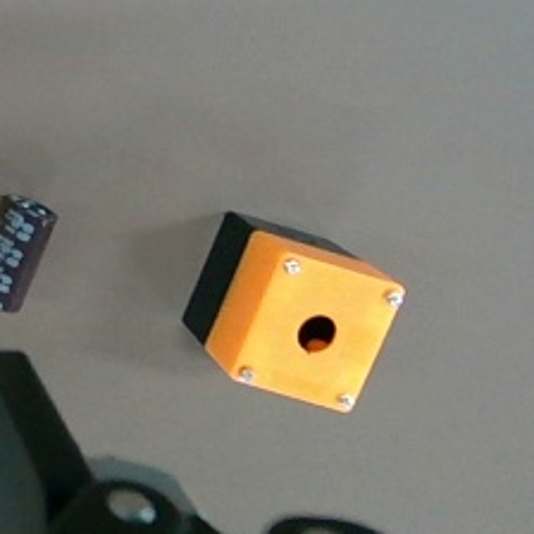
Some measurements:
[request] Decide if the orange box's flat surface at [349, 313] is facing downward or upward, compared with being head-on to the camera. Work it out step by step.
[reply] Normal (right, down, forward): (0.44, 0.37, -0.82)
Result: down
